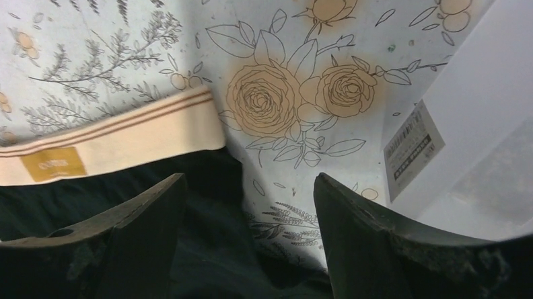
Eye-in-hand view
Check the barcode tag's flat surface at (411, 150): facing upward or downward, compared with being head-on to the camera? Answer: up
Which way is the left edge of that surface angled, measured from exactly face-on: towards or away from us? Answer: away
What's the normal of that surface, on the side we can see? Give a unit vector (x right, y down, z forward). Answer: (-0.90, -0.43, 0.00)
